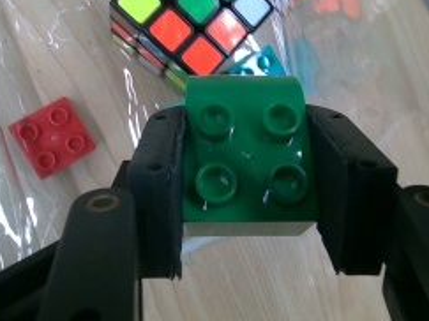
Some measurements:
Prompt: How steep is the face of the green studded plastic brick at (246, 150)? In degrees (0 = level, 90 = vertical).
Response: 28°.

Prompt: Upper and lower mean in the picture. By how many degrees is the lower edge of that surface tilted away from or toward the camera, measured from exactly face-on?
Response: 17° toward.

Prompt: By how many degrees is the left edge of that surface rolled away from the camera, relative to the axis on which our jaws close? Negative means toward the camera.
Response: 0

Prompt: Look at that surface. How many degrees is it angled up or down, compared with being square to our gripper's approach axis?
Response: 41° up.

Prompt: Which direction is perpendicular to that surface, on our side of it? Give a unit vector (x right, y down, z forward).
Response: (0.00, -0.26, -0.96)

